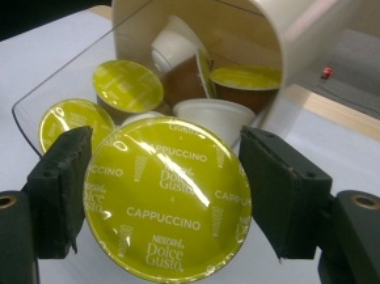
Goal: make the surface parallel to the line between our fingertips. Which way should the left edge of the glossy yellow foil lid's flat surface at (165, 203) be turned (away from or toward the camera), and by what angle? Turn it toward the camera by 1°
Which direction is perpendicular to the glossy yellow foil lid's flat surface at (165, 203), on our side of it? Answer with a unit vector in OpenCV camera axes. [0.15, -0.22, -0.96]
